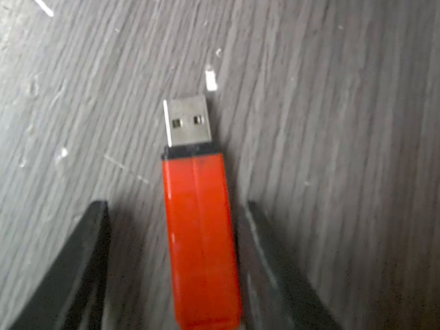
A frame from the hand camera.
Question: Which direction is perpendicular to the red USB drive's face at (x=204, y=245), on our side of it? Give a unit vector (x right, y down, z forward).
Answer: [0.12, 0.09, -0.99]

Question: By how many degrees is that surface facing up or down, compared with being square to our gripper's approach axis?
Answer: 43 deg up

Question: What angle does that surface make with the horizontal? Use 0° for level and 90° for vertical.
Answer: 1 deg

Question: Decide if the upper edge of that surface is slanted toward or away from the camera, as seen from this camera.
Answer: Toward

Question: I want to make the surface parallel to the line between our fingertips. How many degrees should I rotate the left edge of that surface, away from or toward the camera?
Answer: Turn it 1 deg away from the camera

